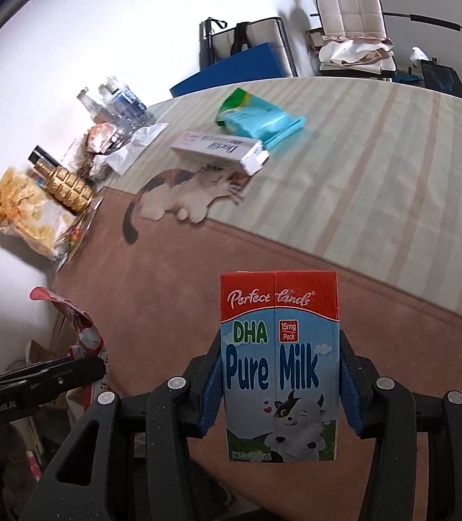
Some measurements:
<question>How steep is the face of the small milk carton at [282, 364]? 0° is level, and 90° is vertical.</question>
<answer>18°</answer>
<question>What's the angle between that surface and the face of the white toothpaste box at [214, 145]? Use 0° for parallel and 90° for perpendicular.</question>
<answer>18°</answer>
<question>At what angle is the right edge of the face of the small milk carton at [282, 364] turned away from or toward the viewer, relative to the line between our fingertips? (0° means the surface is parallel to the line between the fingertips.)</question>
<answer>2° toward</answer>
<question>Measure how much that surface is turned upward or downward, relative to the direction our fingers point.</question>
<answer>28° up</answer>
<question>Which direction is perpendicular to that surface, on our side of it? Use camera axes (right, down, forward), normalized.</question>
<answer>(-0.23, -0.27, -0.94)</answer>
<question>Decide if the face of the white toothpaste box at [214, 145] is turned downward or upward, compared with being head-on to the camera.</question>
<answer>up</answer>
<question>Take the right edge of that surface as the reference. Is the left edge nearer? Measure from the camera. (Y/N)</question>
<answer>N</answer>
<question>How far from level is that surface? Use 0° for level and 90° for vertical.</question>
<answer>0°</answer>
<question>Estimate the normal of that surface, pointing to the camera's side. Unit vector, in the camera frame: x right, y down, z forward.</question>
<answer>(-0.47, -0.39, -0.79)</answer>
